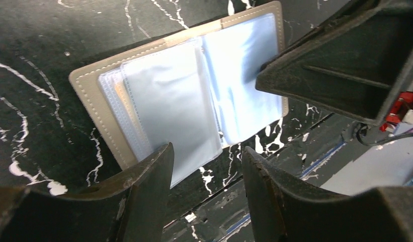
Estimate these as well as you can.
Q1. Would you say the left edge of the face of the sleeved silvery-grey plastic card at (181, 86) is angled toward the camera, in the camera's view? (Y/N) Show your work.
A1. Normal (right, down, forward): [0.46, 0.34, -0.82]
Result: Y

